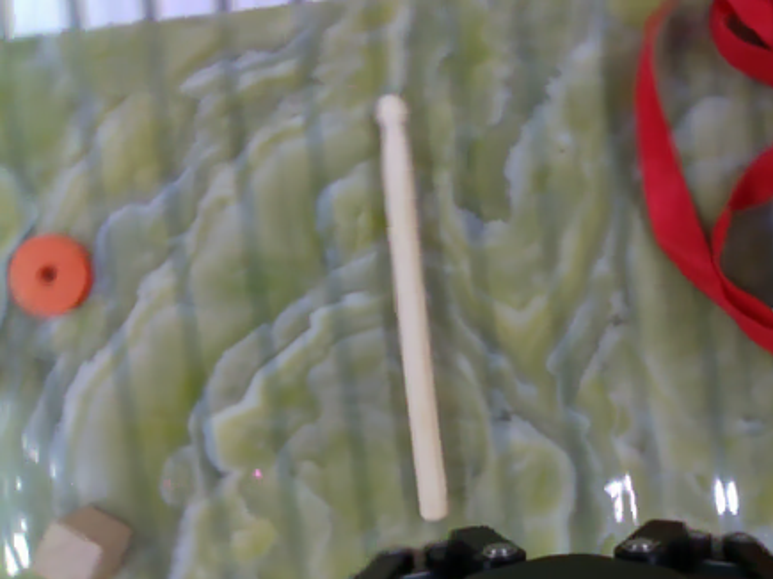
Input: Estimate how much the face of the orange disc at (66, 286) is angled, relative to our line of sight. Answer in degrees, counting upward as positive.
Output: 1
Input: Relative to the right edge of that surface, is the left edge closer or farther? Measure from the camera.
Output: Farther
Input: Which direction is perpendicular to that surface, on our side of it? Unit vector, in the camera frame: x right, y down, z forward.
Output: [-0.19, -0.02, -0.98]
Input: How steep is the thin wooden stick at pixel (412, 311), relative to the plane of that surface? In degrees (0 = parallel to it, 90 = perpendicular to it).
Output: 1 degree
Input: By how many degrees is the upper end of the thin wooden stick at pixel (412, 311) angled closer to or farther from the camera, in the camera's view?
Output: 0 degrees
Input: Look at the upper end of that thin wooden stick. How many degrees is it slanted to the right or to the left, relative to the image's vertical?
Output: To the left by 6 degrees
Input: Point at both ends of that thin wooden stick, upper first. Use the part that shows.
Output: (388, 96) and (434, 520)
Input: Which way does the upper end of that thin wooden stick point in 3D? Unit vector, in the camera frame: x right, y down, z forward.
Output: [-0.10, -0.99, 0.02]
